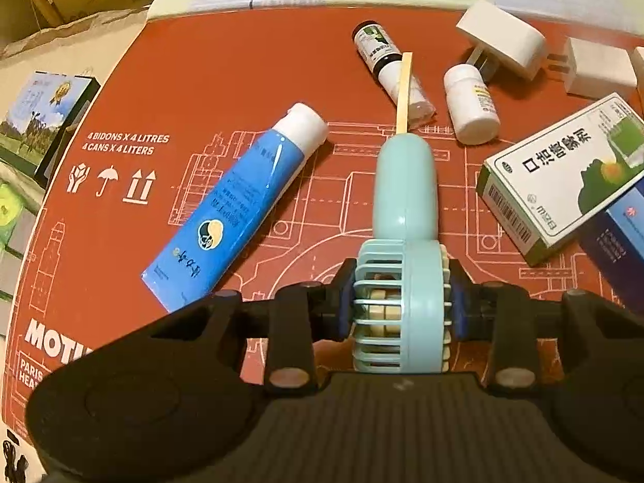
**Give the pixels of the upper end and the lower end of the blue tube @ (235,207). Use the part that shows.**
(316,112) and (160,305)

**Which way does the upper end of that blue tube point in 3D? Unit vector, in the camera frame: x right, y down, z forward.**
[0.63, -0.77, -0.04]

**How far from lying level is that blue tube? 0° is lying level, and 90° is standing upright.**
10°.

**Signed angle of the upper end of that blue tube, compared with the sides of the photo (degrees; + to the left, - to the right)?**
-39

